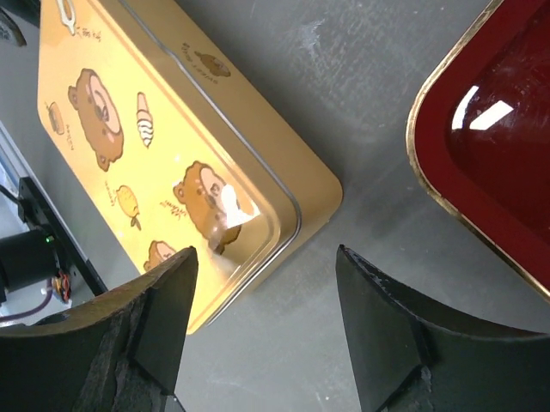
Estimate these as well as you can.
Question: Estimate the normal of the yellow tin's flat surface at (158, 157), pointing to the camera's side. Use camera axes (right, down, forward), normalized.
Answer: [-0.61, 0.28, -0.74]

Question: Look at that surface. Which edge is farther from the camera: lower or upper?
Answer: lower

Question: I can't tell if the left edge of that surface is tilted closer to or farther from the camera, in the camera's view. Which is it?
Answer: farther

